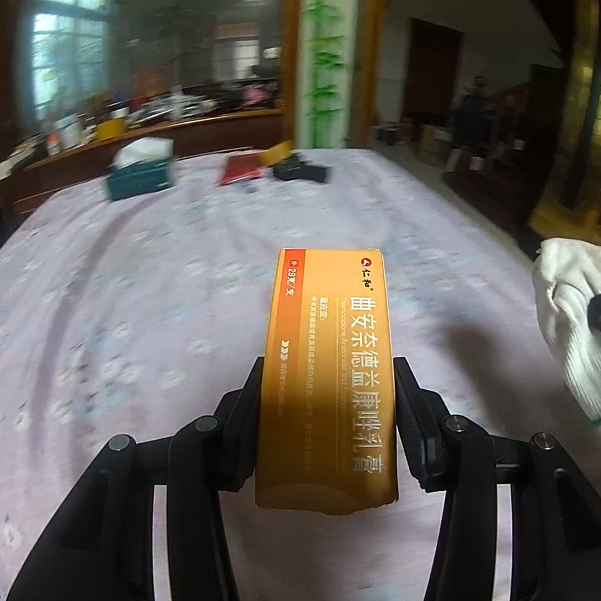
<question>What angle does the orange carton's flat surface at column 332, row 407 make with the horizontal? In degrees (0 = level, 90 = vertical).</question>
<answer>12°.</answer>
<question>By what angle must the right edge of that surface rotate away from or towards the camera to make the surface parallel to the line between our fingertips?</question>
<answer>Turn it 3° towards the camera.</answer>
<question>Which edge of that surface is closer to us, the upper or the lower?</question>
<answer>Lower.</answer>
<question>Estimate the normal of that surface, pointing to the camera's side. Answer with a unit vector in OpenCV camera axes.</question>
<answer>x=-0.02, y=-0.59, z=-0.81</answer>
